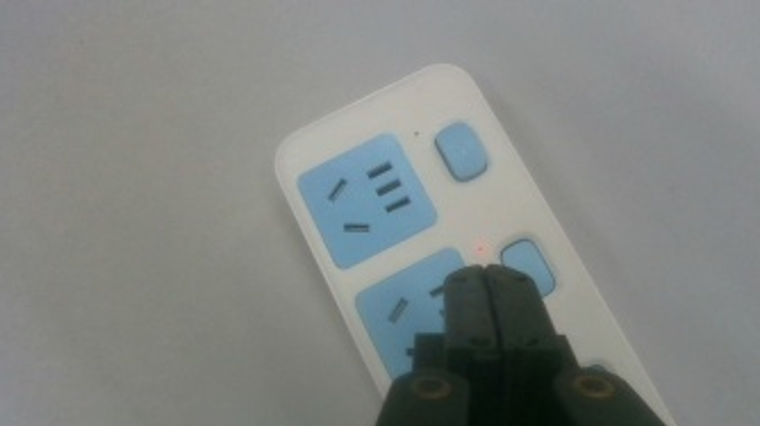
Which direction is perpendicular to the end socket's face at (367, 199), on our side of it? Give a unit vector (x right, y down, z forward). [-0.15, -0.32, -0.94]
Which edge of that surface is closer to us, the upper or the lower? The lower edge.
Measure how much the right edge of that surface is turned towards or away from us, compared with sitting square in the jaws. Towards us by 2 deg.
